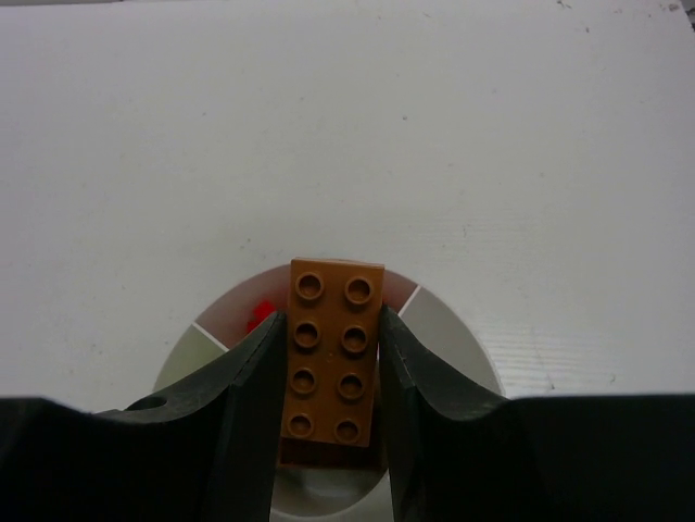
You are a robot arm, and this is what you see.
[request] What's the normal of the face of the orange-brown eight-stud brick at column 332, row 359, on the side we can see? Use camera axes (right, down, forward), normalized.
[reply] (-0.03, 0.04, -1.00)
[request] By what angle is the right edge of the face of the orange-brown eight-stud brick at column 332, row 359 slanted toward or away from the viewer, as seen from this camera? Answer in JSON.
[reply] {"direction": "toward", "degrees": 4}
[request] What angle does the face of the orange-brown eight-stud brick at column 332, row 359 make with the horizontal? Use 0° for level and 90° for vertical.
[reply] 29°
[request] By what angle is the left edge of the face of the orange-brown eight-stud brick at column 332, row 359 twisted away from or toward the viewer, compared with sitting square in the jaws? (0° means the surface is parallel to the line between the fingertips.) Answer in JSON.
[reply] {"direction": "away", "degrees": 1}
